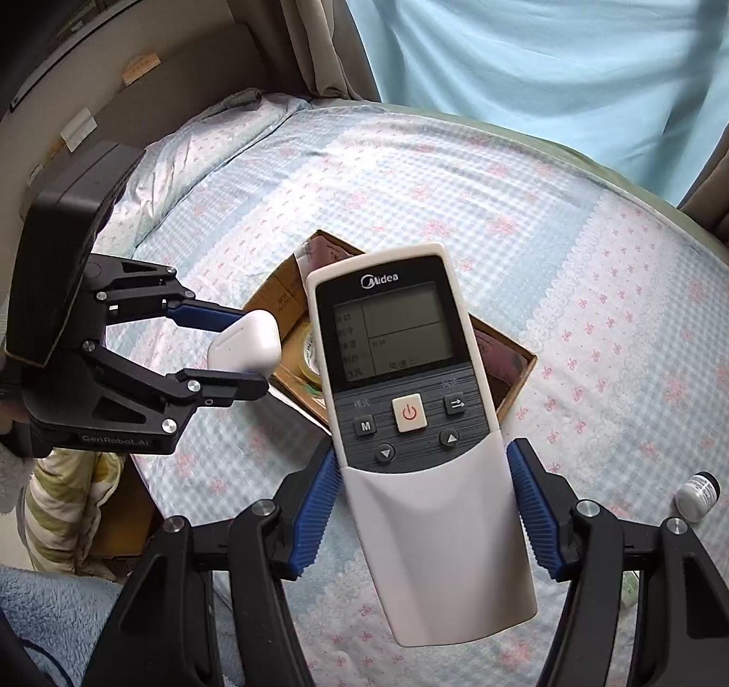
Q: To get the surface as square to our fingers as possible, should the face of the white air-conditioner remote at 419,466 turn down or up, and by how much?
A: Turn it down by 27°
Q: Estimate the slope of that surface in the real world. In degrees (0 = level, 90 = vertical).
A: 11°
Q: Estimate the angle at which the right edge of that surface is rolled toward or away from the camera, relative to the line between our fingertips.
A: 0°
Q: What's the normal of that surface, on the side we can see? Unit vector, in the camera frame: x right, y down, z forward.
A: x=-0.17, y=-0.27, z=-0.95
